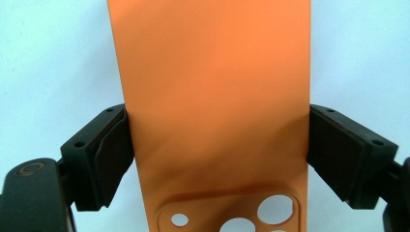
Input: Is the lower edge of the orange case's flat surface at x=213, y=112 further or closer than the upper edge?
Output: Further
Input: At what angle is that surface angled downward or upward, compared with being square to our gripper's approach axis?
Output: 5 degrees up
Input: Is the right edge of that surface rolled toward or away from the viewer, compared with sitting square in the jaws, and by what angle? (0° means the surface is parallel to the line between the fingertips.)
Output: 2 degrees away
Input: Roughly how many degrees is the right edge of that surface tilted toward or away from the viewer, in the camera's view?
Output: 4 degrees away
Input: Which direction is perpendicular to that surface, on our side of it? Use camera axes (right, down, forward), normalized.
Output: [0.03, 0.24, -0.97]
